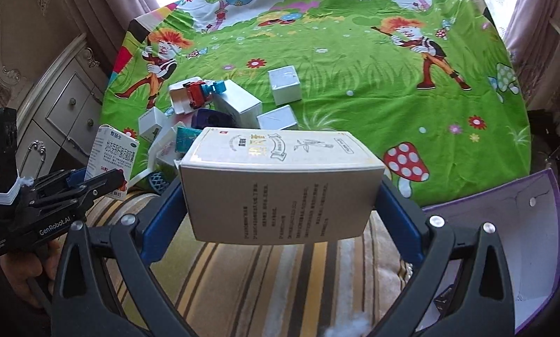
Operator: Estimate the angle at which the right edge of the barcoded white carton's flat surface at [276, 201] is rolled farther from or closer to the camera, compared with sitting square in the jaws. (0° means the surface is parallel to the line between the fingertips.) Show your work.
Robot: Normal (right, down, forward): [0.08, 0.49, -0.87]
Line between the fingertips: [1.00, 0.00, -0.01]
Result: 5° farther from the camera
